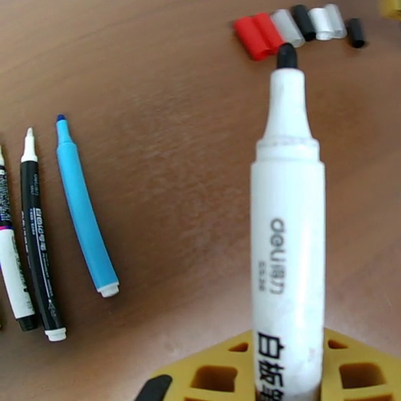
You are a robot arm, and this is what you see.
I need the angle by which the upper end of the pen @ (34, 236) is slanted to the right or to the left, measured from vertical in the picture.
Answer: Left by 7°.
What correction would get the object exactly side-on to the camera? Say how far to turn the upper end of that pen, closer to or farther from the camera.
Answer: Turn it closer to the camera by 10°.
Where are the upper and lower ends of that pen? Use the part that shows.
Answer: (31, 128) and (57, 341)
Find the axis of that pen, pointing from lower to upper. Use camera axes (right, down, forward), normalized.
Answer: x=-0.20, y=-0.96, z=0.20
